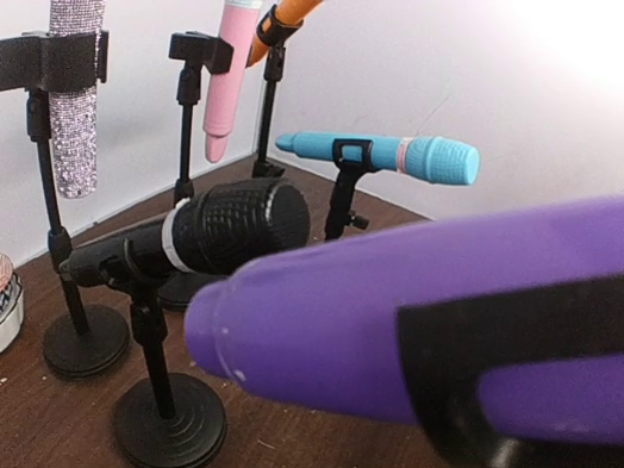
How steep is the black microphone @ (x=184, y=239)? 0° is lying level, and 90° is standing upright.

30°

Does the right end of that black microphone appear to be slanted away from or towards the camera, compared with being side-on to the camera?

Towards the camera

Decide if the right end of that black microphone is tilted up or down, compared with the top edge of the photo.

Up

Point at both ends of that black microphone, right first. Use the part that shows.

(x=308, y=209) and (x=61, y=277)

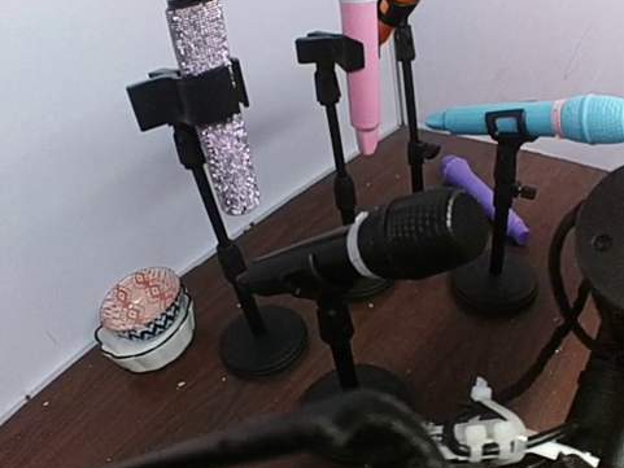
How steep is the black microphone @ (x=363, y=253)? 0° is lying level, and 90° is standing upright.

30°

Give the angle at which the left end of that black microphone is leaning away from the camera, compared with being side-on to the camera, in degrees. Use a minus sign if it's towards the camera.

52

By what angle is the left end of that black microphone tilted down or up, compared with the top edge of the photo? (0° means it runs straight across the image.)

16° down

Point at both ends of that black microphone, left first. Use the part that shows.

(x=239, y=288) and (x=486, y=218)

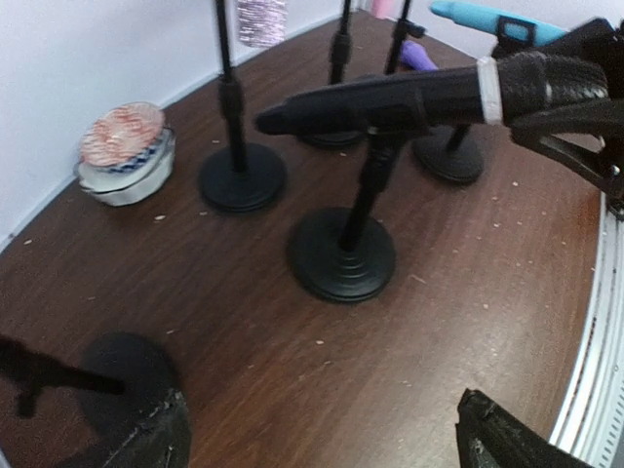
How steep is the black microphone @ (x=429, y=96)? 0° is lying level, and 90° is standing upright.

32°

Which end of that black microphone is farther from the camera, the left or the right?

The left end

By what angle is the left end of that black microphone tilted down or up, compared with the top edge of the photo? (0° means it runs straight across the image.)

6° down

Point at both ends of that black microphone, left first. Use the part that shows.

(x=256, y=128) and (x=607, y=88)

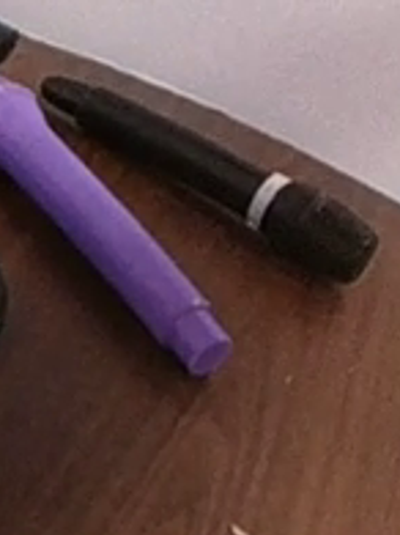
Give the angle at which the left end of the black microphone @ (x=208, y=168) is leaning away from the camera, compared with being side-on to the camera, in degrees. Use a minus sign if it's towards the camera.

23

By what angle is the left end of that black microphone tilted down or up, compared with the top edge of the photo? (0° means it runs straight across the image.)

29° up

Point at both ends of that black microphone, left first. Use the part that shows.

(x=41, y=84) and (x=368, y=265)

